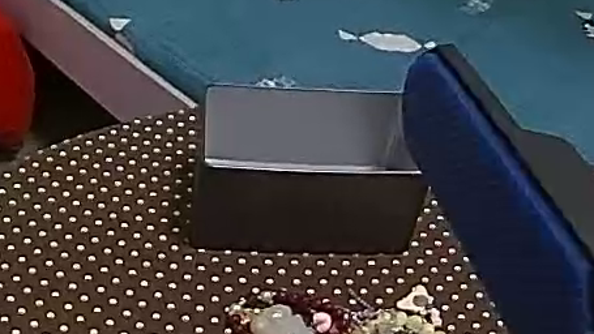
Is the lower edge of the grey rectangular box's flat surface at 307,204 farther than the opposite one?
Yes.

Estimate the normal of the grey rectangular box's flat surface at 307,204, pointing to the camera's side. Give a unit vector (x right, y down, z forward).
[0.09, 0.62, -0.78]

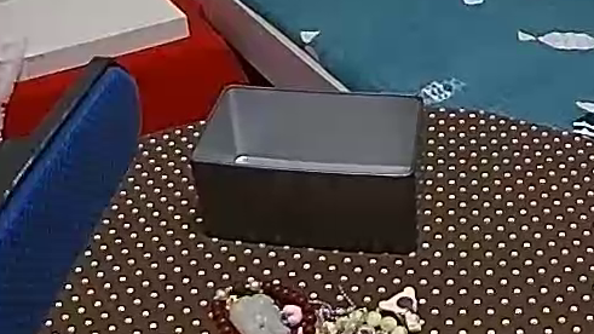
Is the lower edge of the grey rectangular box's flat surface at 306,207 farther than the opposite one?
Yes.

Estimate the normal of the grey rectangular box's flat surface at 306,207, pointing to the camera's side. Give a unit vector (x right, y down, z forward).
[-0.21, 0.61, -0.77]

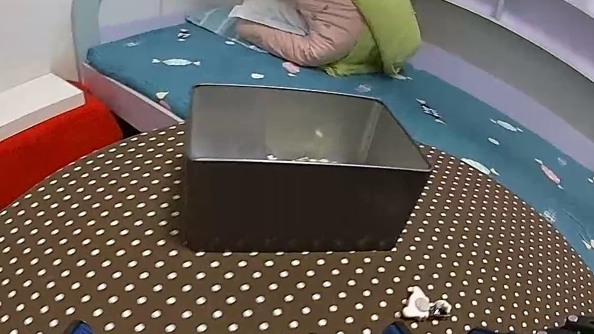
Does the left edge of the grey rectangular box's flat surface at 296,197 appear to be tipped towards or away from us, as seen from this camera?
Towards us.

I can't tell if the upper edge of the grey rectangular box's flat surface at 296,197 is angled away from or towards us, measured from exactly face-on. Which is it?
Towards us.

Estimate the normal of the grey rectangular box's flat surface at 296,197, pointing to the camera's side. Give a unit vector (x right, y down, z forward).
[0.18, 0.60, -0.78]

